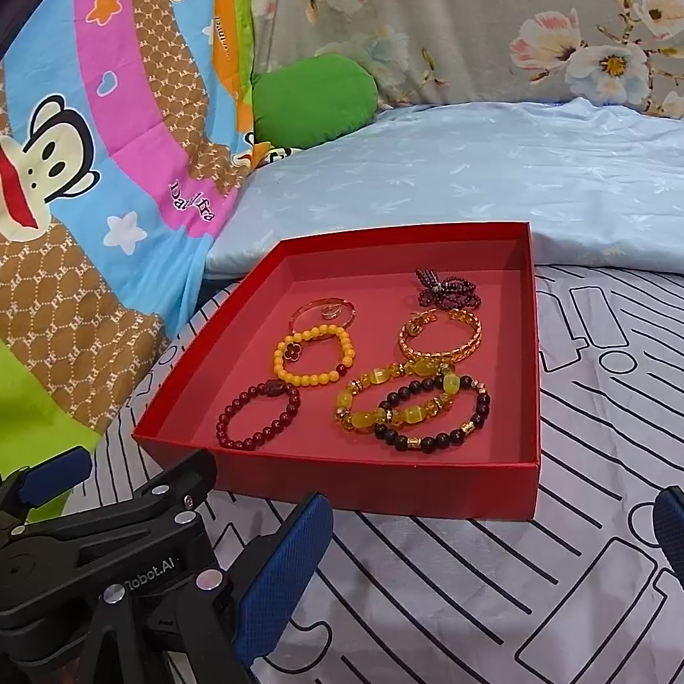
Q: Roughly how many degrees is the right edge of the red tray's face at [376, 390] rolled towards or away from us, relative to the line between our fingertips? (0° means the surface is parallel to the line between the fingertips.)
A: 2° towards us
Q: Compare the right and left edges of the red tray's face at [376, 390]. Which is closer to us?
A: the right edge
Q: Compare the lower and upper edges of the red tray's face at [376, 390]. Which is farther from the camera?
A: the upper edge
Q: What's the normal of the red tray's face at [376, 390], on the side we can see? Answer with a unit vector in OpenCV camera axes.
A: x=-0.28, y=-0.77, z=-0.58
